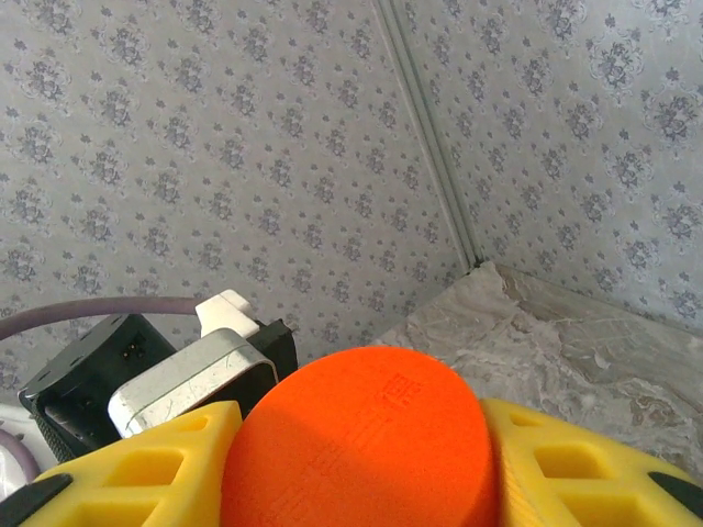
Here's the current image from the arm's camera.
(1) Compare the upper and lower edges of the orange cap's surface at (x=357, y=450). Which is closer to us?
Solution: lower
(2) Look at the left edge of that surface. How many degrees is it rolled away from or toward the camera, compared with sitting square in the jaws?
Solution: away by 5 degrees
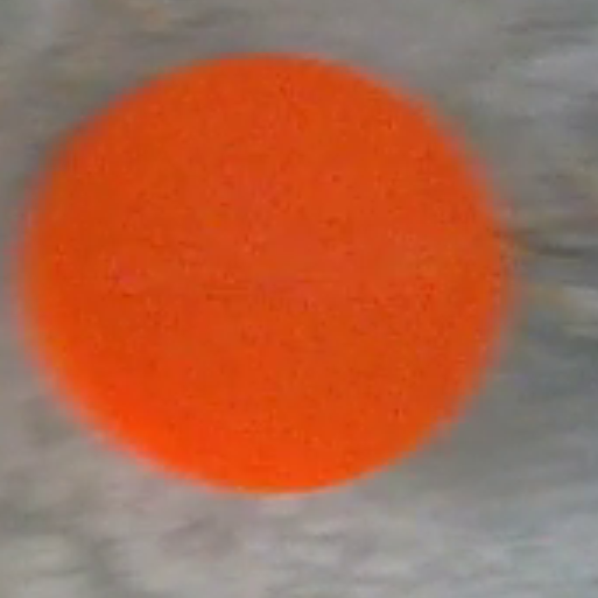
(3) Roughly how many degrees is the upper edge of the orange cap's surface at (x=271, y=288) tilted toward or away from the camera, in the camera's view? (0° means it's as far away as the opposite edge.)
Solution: away by 2 degrees
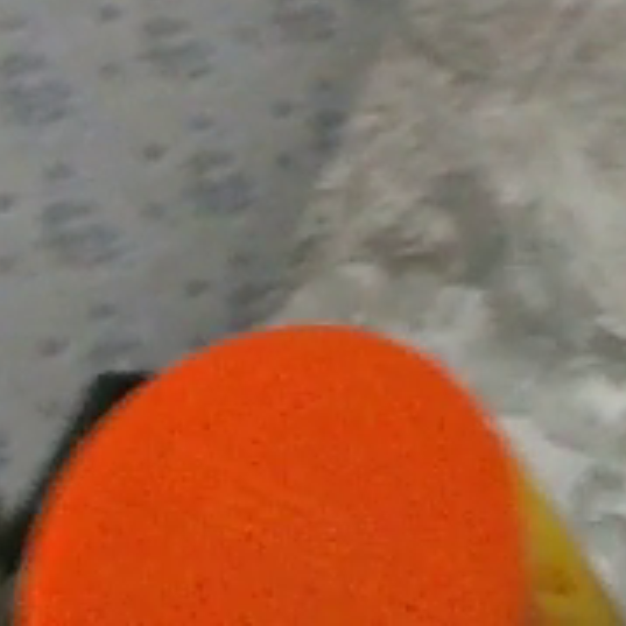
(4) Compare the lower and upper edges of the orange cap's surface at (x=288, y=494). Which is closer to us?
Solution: lower
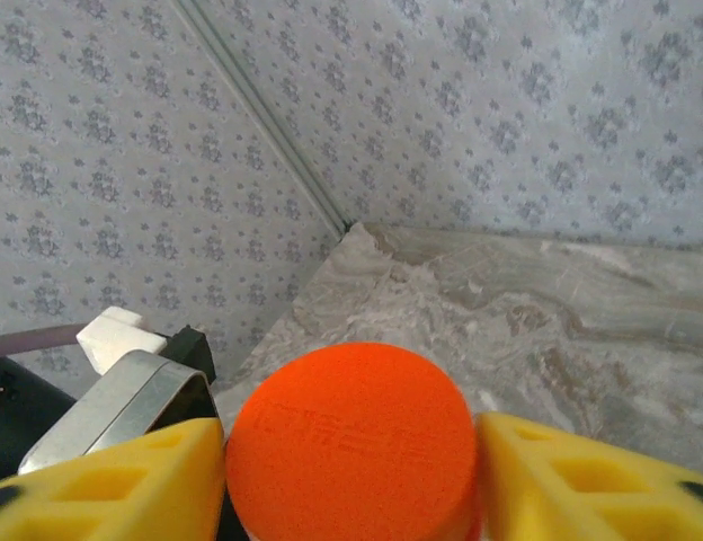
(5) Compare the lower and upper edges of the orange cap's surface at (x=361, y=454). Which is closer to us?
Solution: lower
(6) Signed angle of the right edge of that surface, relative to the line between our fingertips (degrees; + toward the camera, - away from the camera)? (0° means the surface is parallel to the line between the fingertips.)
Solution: 5
